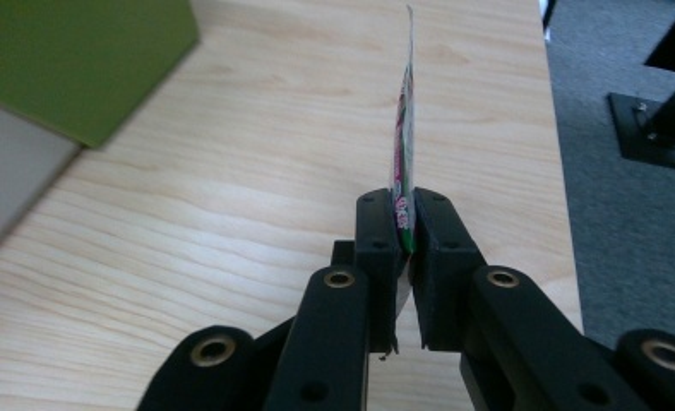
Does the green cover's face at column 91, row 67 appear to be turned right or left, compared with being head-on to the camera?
right

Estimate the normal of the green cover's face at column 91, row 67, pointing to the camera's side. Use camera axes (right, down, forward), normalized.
(0.96, 0.22, -0.16)

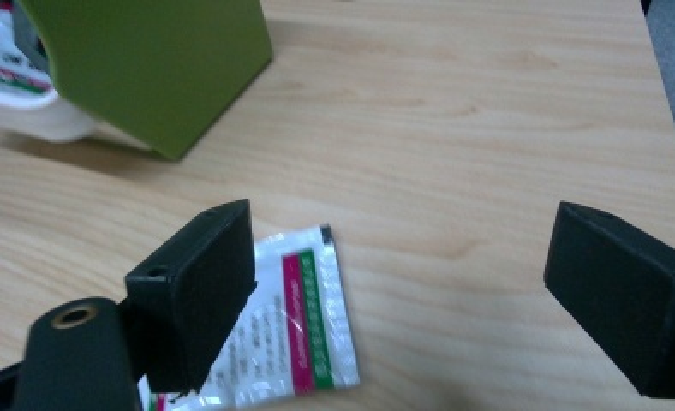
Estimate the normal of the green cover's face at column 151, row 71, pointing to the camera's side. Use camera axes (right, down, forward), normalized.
(0.92, 0.22, -0.34)

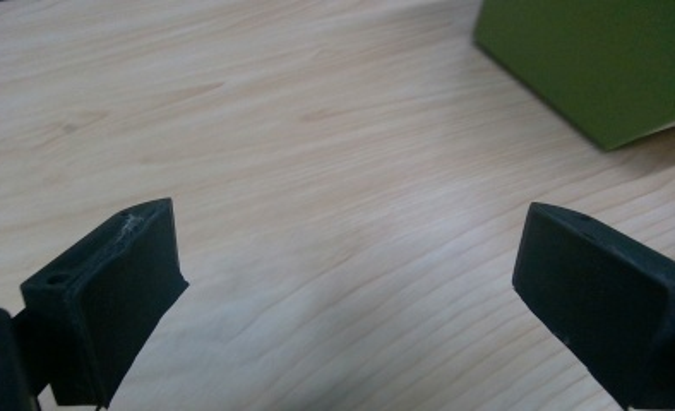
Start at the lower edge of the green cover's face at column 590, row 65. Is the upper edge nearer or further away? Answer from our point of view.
nearer

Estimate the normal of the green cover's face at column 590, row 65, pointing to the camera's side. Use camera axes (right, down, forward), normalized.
(-0.92, 0.29, -0.25)

